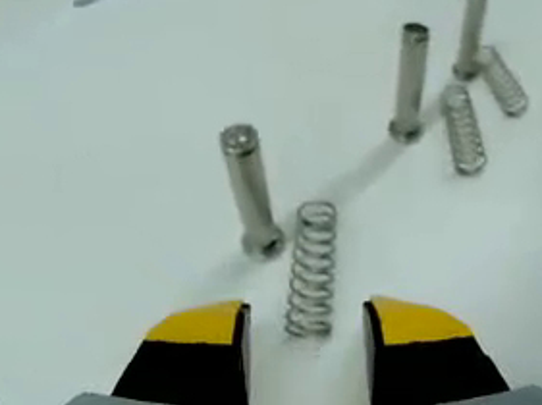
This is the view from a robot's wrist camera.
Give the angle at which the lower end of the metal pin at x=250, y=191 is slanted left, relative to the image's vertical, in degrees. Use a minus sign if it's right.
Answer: -13
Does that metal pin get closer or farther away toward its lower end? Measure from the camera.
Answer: farther away
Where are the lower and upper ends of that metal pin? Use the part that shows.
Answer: x=267, y=258 and x=235, y=125
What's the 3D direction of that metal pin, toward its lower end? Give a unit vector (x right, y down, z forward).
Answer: x=0.11, y=0.61, z=0.78
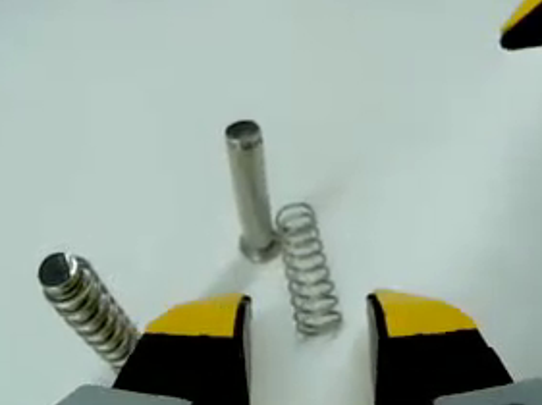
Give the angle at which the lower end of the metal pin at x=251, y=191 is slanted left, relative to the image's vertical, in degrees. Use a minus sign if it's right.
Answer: -8
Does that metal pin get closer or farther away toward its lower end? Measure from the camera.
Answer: farther away
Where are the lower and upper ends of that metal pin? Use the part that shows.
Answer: x=262, y=261 and x=242, y=120
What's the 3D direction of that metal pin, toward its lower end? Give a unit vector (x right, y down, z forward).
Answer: x=0.06, y=0.67, z=0.74
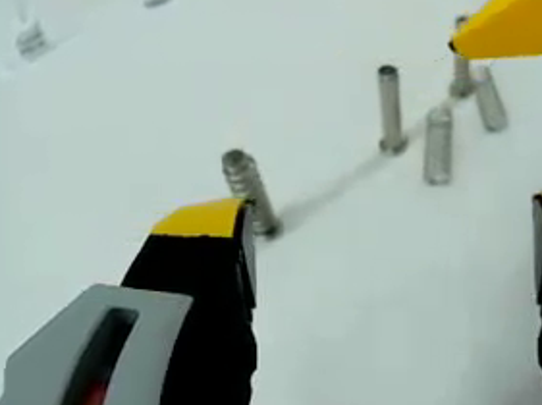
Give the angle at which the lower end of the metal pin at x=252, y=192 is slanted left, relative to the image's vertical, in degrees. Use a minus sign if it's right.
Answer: -27
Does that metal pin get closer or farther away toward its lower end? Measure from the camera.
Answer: farther away
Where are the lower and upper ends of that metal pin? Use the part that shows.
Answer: x=274, y=234 and x=231, y=150
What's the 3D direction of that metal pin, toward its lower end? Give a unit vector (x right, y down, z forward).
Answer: x=0.27, y=0.58, z=0.77
